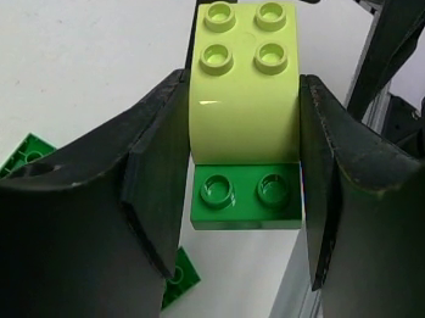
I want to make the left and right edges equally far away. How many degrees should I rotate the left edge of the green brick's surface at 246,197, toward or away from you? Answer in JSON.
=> {"turn": "toward", "degrees": 5}
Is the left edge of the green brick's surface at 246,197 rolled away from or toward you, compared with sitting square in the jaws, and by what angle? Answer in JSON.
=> {"direction": "away", "degrees": 3}
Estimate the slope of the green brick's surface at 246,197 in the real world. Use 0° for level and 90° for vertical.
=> 31 degrees
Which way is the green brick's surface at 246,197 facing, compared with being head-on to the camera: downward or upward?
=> up
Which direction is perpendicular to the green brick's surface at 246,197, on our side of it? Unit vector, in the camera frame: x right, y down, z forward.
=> [-0.15, -0.28, -0.95]
